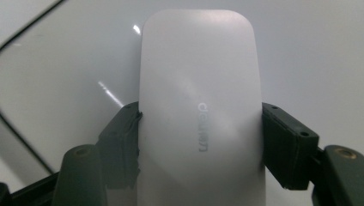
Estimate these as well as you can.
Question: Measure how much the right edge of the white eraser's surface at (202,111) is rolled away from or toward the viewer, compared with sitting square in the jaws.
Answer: away by 1°

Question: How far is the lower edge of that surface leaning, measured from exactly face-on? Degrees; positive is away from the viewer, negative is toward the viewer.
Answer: -7

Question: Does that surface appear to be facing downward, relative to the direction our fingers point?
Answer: no

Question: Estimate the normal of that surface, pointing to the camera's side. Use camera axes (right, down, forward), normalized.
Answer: x=0.02, y=-0.17, z=-0.98

